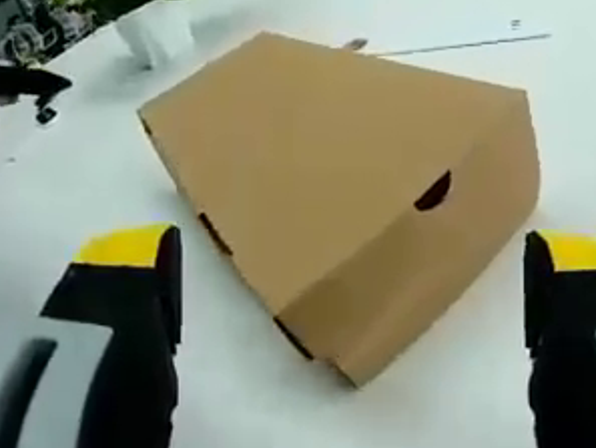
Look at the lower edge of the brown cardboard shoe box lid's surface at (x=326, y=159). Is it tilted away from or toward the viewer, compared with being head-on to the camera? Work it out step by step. Normal (right, down, forward): x=-0.38, y=-0.66, z=-0.65
Result: Toward.
